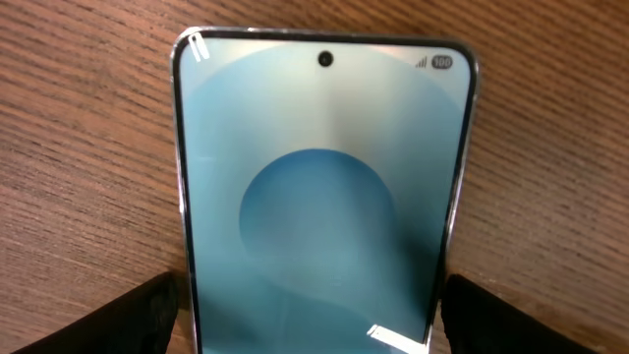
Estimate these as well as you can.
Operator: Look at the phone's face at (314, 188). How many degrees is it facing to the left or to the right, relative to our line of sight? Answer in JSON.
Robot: {"direction": "none", "degrees": 0}
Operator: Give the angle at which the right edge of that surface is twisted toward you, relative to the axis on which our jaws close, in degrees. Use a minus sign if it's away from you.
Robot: 0
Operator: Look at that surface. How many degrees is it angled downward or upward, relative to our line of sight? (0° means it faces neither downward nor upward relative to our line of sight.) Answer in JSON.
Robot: {"direction": "down", "degrees": 19}
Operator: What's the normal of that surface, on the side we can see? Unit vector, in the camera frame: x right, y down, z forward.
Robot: [0.00, 0.29, -0.96]
